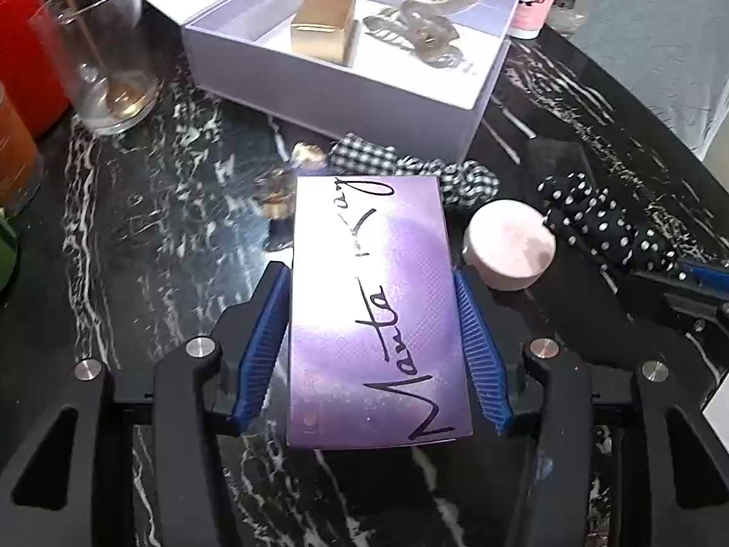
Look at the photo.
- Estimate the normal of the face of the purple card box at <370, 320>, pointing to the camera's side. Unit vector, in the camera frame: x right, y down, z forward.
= (0.07, -0.36, -0.93)
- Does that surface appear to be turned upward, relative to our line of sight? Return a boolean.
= true
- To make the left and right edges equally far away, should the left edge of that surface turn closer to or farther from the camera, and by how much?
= turn it 5° farther from the camera
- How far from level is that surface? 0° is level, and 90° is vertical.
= 5°
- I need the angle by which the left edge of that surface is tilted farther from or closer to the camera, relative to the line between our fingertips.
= 4° closer
